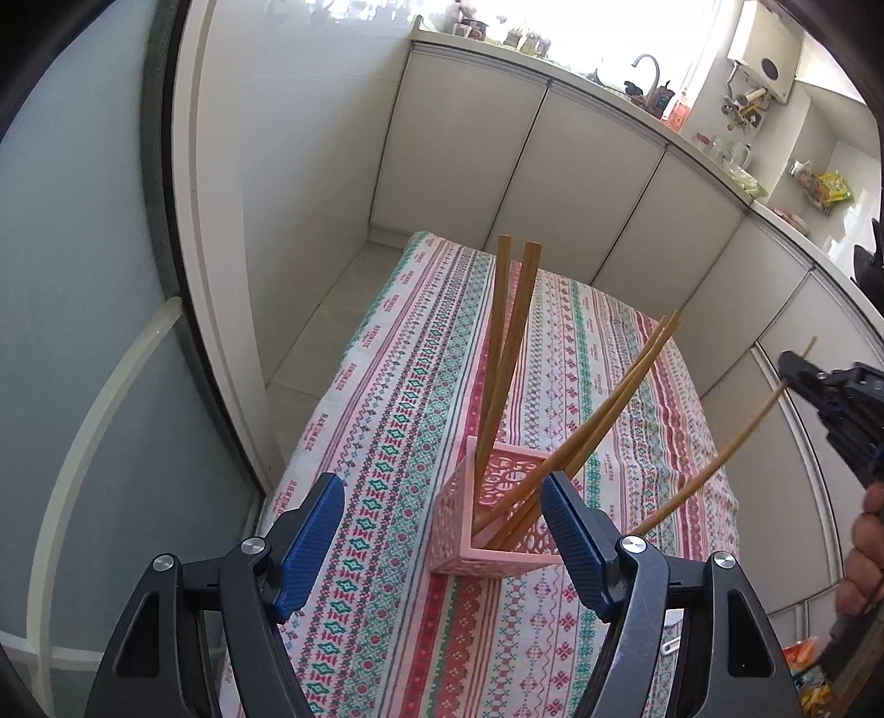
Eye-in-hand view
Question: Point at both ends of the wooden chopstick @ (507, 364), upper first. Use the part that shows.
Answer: (536, 243) and (473, 485)

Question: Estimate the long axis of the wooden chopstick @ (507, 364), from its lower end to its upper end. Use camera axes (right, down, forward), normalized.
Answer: (0.17, -0.93, -0.33)

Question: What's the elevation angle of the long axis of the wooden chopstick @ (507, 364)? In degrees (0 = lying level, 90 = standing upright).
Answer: 64 deg

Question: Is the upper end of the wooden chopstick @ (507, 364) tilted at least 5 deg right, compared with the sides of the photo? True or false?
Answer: true

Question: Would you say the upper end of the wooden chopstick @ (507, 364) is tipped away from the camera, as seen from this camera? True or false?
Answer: false

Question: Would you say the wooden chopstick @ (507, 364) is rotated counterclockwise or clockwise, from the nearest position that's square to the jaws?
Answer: clockwise

